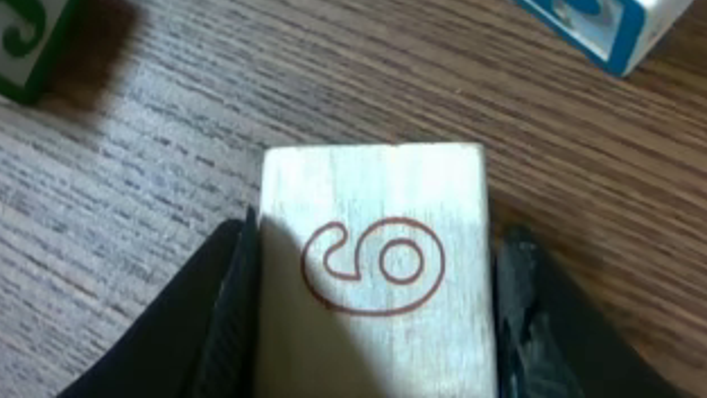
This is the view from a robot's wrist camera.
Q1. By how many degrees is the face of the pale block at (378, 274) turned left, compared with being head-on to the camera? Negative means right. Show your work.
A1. Normal (right, down, forward): x=-0.10, y=-0.18, z=-0.98
Result: 4

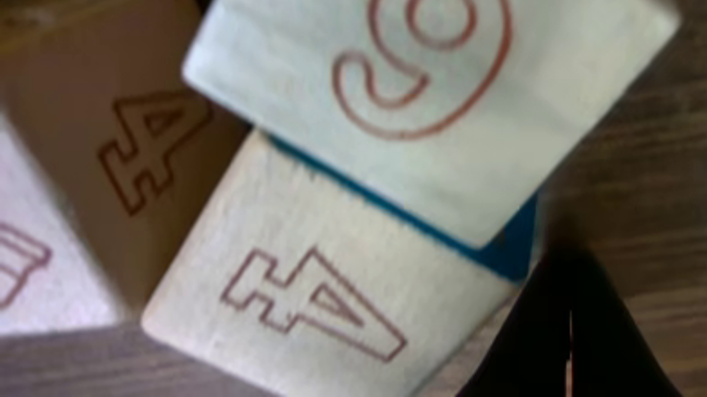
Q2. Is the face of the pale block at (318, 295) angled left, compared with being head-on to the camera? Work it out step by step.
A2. Normal (right, down, forward): x=-0.30, y=0.57, z=-0.77
Result: yes

